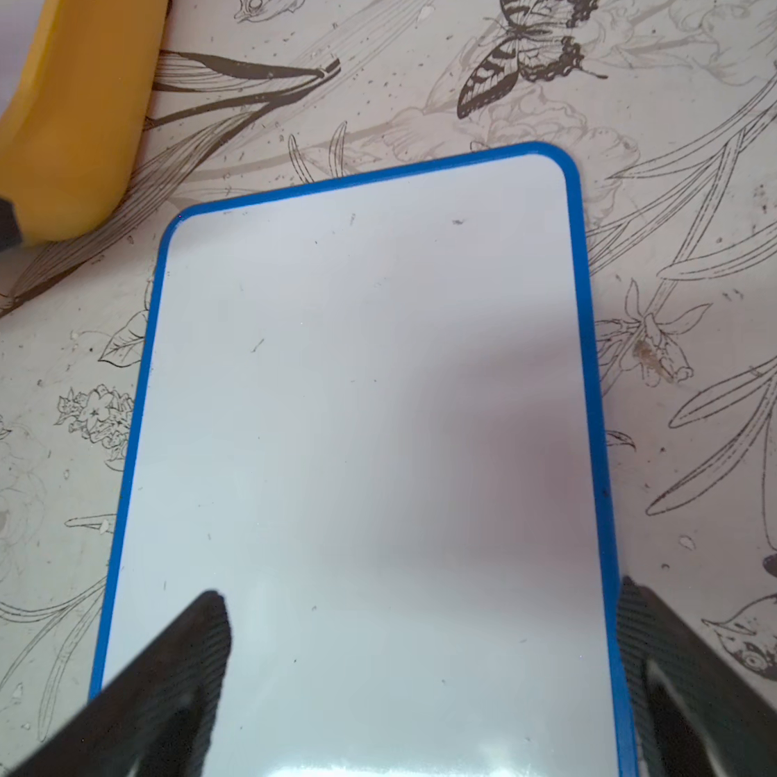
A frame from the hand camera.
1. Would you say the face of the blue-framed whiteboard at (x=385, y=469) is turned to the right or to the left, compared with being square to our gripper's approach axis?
Left.
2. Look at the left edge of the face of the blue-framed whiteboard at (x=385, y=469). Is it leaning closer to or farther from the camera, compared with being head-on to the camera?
Farther.
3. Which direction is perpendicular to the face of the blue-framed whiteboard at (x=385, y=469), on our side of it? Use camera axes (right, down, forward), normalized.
x=-0.34, y=-0.20, z=-0.92
